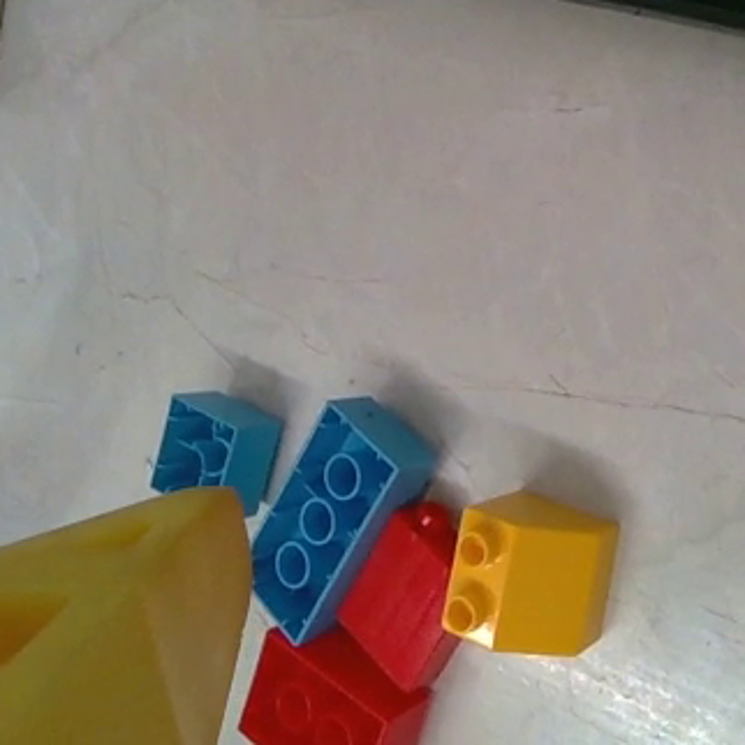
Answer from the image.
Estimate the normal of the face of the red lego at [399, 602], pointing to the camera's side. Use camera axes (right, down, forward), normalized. (-0.63, 0.05, -0.78)
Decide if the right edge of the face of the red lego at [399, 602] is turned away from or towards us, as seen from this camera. towards us
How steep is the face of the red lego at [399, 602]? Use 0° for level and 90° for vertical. 1 degree
